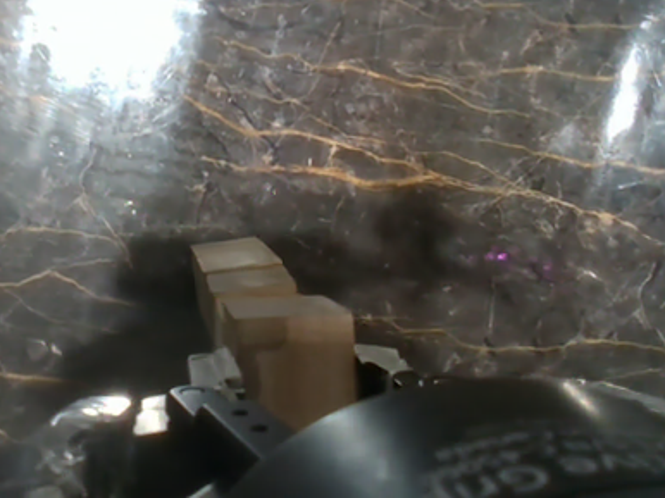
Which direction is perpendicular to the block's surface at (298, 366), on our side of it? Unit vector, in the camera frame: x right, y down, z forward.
[0.19, 0.01, -0.98]
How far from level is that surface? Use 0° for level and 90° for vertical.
10°
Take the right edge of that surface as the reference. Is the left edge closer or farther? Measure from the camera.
Closer
